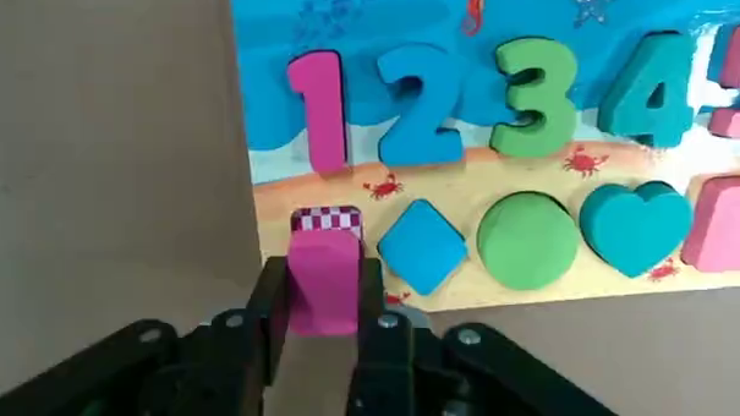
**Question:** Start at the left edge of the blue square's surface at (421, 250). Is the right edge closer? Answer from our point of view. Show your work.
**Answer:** Normal (right, down, forward): (0.07, 0.32, -0.95)
Result: no

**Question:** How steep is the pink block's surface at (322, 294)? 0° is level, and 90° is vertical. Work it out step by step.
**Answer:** Normal (right, down, forward): (0.10, 0.37, -0.92)
Up: (0.06, 0.39, -0.92)
Result: 3°

